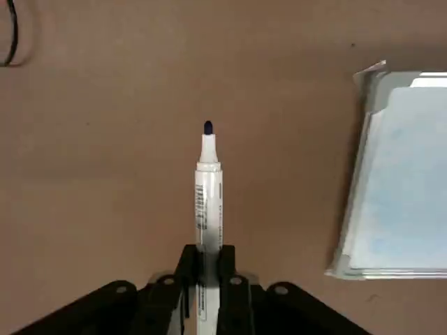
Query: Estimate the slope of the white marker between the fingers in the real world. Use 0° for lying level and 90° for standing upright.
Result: 22°
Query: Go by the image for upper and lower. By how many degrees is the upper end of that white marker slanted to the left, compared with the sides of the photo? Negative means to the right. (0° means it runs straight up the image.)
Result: 0
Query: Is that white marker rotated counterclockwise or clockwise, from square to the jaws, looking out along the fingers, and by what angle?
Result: 0°
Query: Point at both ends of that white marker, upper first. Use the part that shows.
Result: (208, 121) and (209, 334)
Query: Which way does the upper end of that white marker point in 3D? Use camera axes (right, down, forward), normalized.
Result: x=0.00, y=-1.00, z=0.01
